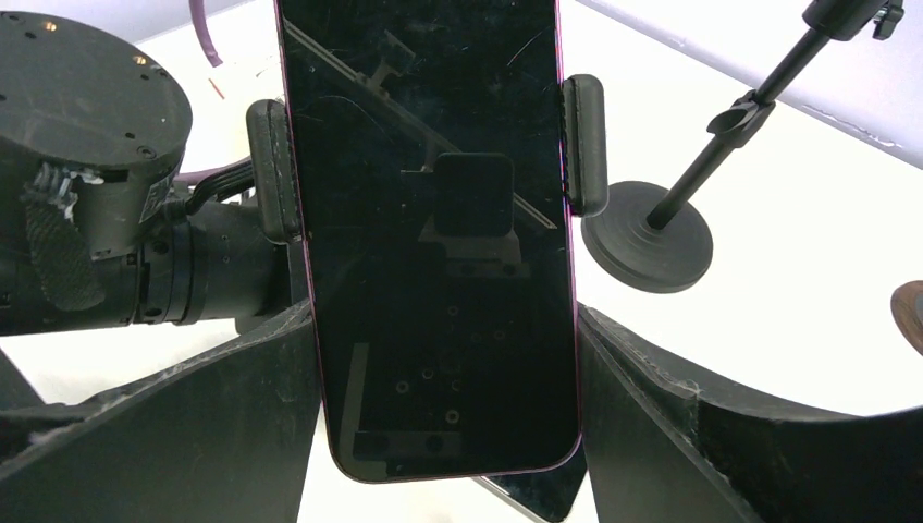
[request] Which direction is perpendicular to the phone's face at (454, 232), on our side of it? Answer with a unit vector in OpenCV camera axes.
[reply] x=0.06, y=0.08, z=-0.99
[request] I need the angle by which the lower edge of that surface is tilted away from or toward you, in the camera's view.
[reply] Away by 1 degree
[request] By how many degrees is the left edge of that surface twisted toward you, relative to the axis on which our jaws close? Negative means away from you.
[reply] 3
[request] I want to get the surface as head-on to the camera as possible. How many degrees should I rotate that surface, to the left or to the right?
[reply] Turn it left by 2 degrees
